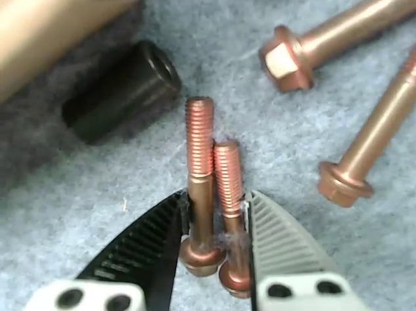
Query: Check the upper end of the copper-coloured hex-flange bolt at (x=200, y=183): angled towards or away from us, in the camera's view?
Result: towards
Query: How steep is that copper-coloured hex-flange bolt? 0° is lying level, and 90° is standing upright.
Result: 8°
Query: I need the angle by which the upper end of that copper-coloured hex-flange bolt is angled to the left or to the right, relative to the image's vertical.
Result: 2° left
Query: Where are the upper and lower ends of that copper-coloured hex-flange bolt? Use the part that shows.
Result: (x=198, y=97) and (x=202, y=276)
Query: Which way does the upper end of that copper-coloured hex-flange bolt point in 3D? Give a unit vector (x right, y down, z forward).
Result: [-0.02, -0.94, -0.33]
